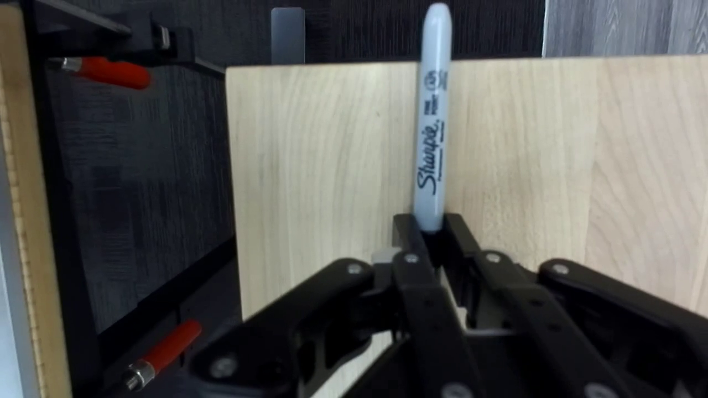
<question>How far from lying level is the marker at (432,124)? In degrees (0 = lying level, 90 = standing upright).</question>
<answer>3 deg</answer>
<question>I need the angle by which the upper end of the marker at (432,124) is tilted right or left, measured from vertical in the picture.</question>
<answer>3 deg right</answer>
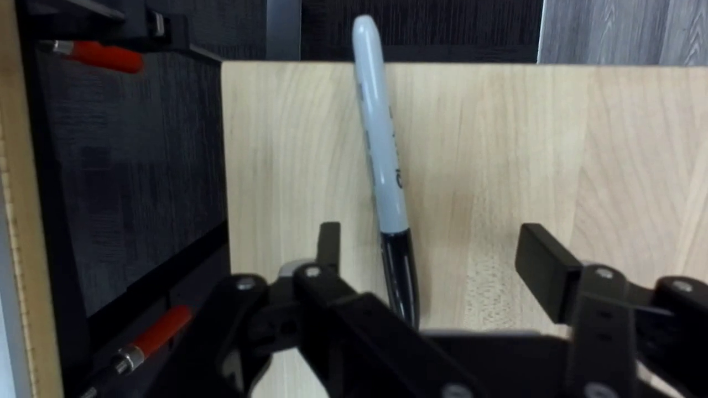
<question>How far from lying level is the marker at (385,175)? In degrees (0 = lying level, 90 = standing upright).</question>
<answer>2 deg</answer>
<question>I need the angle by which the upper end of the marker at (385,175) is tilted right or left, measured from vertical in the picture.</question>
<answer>9 deg left</answer>
